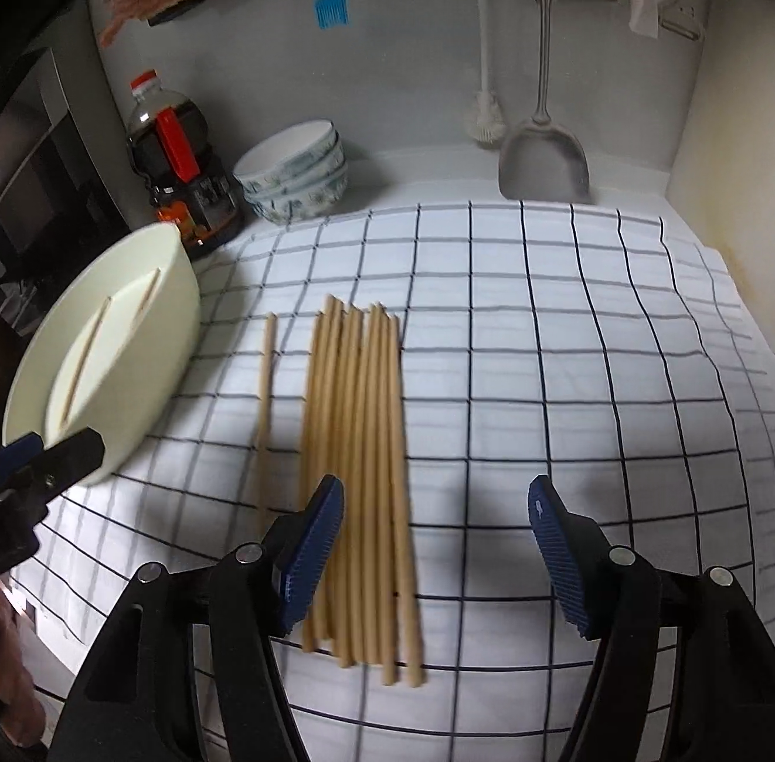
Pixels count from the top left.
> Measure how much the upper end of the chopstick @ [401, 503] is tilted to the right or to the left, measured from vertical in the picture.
to the left by 4 deg
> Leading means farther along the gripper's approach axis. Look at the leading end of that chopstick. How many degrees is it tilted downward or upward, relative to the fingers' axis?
upward by 45 deg
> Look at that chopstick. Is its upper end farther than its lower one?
yes
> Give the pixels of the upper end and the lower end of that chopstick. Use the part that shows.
[392, 316] and [417, 687]
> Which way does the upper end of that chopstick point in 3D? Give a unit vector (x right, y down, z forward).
[-0.02, -0.83, 0.55]
